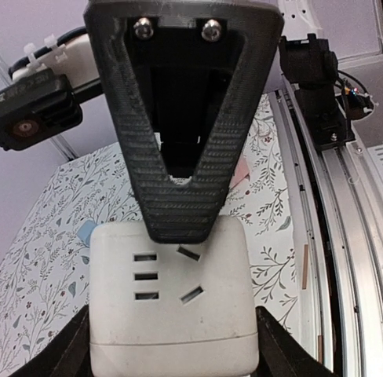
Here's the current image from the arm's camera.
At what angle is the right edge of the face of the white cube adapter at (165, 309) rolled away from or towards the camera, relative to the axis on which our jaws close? 2 degrees towards
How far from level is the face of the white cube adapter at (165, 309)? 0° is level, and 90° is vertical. 35 degrees
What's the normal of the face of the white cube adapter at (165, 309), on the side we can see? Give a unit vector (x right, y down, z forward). [0.03, -0.40, -0.92]
